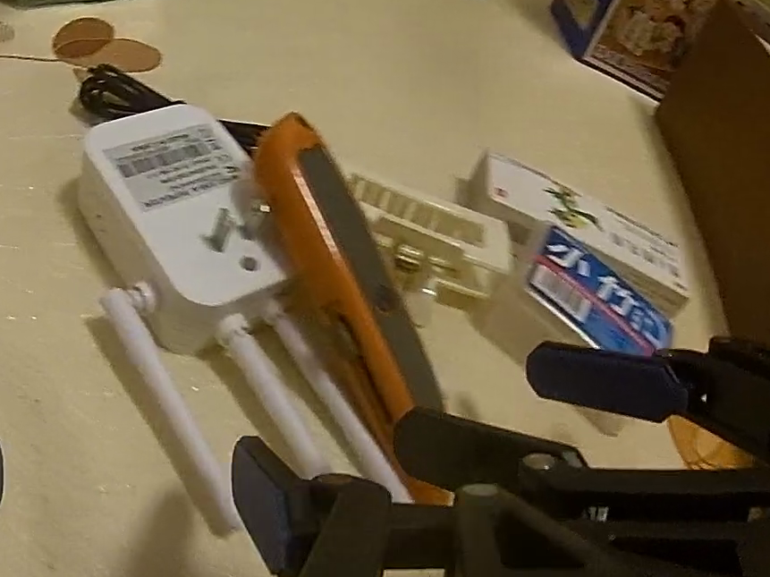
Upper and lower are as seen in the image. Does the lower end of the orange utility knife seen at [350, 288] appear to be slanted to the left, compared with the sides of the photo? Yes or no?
No
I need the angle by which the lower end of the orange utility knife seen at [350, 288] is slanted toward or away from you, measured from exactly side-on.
Away by 1°
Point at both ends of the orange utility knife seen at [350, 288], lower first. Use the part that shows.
[419, 458] and [271, 122]
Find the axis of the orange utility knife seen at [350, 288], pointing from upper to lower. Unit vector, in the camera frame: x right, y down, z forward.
(0.41, 0.91, 0.03)
